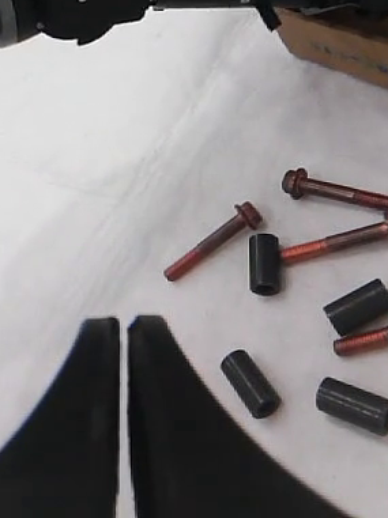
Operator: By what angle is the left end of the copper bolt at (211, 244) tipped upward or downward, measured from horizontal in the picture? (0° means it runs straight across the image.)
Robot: Down by 38 deg
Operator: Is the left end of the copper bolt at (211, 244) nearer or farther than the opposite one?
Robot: Farther
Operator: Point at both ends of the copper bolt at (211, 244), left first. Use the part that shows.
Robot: (166, 278) and (256, 209)
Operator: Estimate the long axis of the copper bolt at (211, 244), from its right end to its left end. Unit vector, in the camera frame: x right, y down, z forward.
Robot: [-0.77, 0.59, 0.24]
